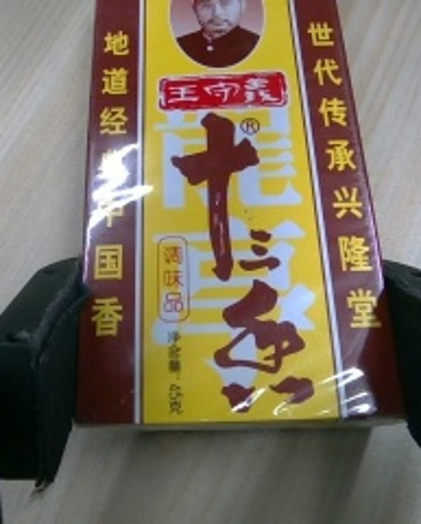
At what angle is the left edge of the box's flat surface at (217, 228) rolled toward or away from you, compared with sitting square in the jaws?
2 degrees away from me.
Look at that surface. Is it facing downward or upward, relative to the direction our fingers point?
Upward.
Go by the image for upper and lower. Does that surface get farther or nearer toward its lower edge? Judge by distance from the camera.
Nearer.
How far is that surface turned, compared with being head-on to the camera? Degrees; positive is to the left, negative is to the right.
-2
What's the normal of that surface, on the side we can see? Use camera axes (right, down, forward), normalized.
(0.01, -0.35, -0.94)
